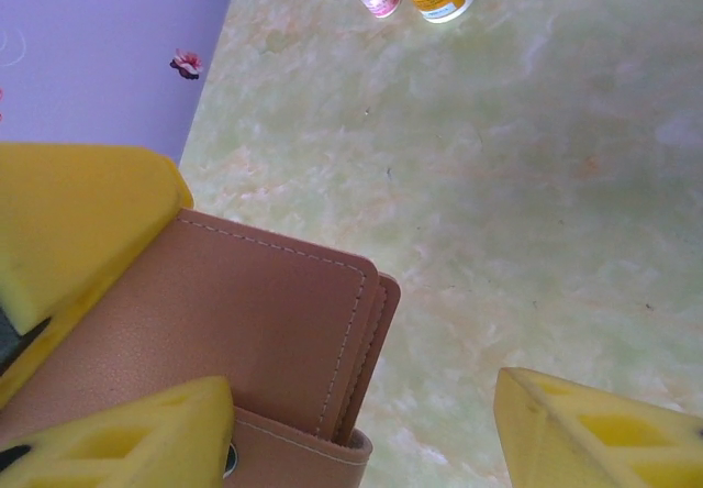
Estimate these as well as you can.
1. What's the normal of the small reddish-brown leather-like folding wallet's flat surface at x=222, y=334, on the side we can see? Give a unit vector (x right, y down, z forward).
(0.00, -0.03, -1.00)
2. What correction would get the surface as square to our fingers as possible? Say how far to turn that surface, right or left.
Turn it left by 2 degrees
